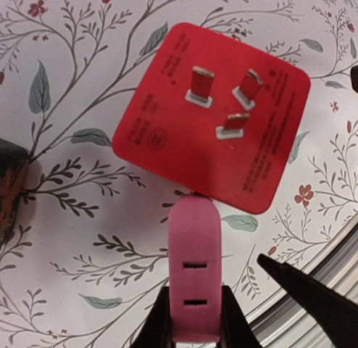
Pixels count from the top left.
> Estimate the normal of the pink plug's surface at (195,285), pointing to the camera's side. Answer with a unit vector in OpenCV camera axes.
(-0.05, -0.11, -0.99)
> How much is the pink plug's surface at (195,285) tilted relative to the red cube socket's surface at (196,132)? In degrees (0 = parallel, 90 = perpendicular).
5°
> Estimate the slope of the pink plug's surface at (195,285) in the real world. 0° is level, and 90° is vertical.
20°
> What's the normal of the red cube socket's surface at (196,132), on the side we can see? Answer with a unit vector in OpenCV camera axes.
(-0.01, -0.02, -1.00)
